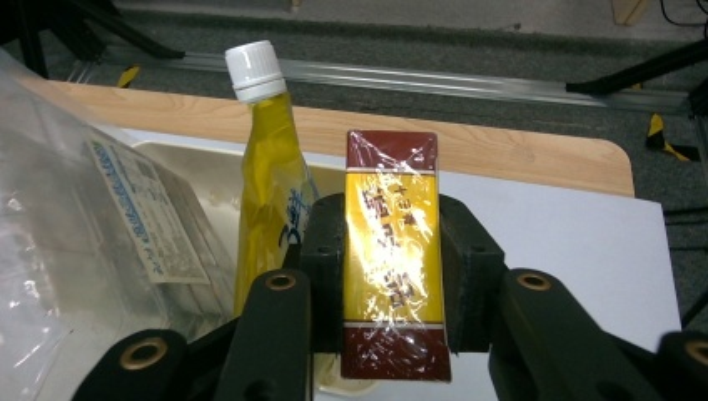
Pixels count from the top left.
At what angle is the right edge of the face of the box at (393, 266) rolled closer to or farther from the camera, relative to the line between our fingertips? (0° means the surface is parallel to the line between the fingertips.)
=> Closer by 2 degrees
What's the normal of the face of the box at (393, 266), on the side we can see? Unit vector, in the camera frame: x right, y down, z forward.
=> x=-0.02, y=-0.28, z=-0.96
